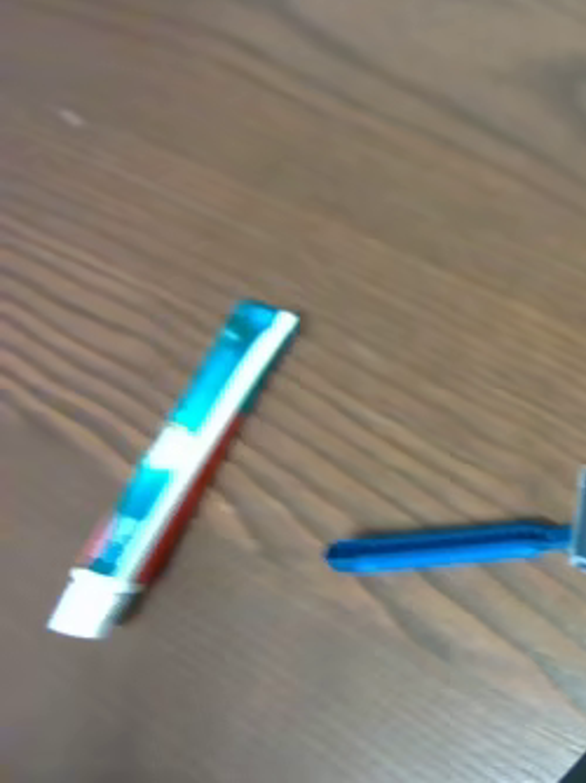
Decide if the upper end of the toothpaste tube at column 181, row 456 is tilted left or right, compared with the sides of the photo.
right

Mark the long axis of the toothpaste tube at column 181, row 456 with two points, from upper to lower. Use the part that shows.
column 270, row 303 and column 75, row 636

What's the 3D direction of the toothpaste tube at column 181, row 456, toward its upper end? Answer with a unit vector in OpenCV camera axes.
[0.42, -0.90, 0.11]

